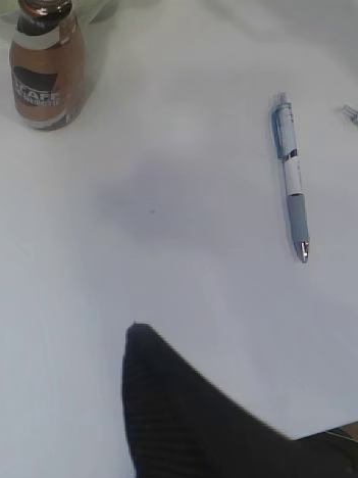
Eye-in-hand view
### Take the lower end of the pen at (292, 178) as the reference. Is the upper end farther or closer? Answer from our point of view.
farther

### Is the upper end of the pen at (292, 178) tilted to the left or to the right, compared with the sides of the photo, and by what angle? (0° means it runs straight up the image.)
left by 8°

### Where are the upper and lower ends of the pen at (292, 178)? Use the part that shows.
(280, 93) and (304, 262)

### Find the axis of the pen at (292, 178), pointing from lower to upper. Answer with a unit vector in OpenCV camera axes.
[-0.06, -0.97, 0.24]

